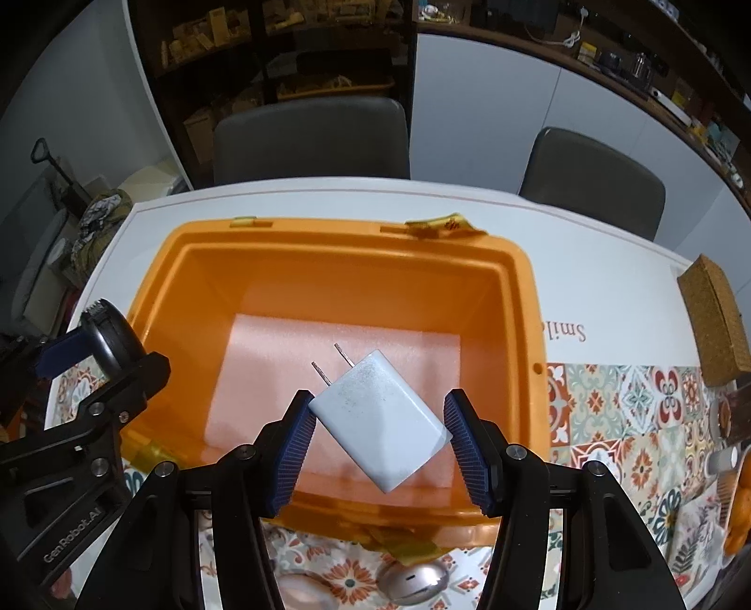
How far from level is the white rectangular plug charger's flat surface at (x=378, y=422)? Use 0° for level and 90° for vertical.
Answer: 4 degrees.
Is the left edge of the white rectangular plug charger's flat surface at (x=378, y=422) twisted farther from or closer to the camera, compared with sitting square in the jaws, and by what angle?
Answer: 3 degrees farther from the camera.
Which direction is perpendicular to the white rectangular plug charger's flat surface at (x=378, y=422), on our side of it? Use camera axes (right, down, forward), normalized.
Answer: (-0.06, -0.45, -0.89)
